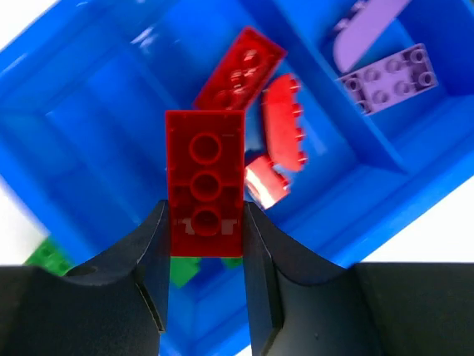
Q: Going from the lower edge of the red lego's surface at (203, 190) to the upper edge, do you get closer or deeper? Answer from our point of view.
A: closer
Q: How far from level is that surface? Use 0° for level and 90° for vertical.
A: 4°
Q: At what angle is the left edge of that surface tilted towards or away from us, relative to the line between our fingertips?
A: 1° away
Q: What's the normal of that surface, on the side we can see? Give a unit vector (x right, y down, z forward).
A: x=0.07, y=0.22, z=-0.97
